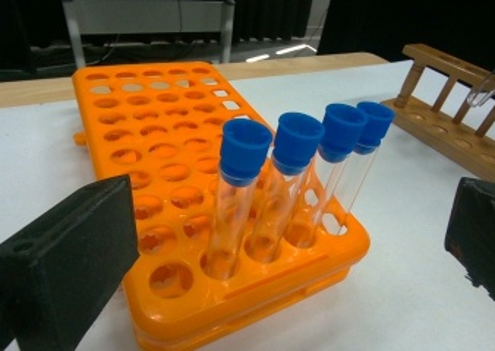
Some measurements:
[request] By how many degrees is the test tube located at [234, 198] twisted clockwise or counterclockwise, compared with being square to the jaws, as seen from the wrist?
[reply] CW by 12 deg
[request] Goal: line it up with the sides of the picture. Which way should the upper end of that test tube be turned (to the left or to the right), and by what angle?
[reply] turn it left by 12 deg
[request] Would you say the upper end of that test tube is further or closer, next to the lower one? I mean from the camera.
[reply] closer
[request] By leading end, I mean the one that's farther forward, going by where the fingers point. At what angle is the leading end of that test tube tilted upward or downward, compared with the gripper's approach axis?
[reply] down by 66 deg
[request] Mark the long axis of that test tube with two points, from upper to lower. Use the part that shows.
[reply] [250, 120] and [217, 278]
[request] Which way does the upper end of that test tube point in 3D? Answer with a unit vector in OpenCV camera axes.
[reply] x=0.17, y=-0.73, z=-0.66
